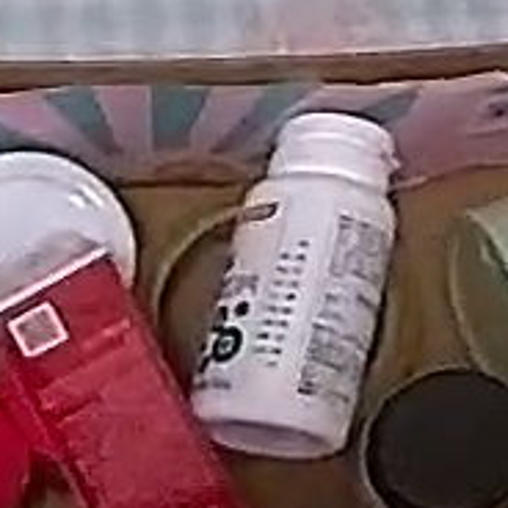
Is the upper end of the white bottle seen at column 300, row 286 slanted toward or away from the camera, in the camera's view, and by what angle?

19 deg away

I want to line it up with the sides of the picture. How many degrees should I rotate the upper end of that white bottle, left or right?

turn it 14 deg left

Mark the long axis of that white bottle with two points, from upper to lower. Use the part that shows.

column 341, row 113 and column 254, row 457

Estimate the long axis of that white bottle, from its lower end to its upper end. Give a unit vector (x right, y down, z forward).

[0.21, -0.92, 0.33]

